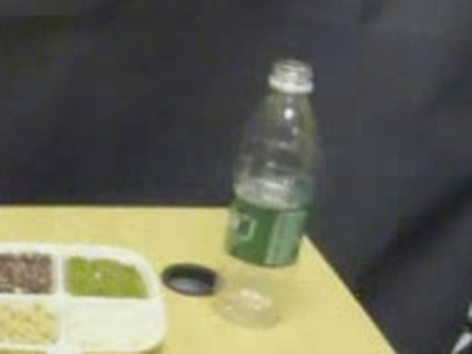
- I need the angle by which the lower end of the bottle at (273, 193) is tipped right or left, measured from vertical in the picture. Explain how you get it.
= Ends: lower (247, 325); upper (290, 60)
Result: Left by 9 degrees
